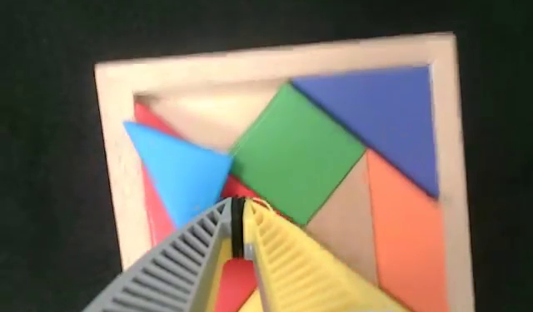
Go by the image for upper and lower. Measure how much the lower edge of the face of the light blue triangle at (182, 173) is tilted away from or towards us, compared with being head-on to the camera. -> Away from us by 5°.
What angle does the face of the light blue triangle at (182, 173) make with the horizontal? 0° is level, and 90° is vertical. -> 3°.
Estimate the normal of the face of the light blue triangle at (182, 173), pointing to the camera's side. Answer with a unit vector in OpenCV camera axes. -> (0.05, 0.05, -1.00)
